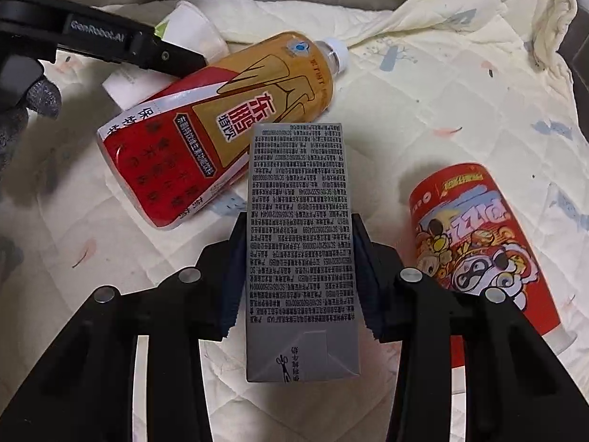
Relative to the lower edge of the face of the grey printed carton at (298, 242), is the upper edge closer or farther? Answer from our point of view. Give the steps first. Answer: Normal (right, down, forward): x=0.05, y=-0.27, z=-0.96
Result: farther
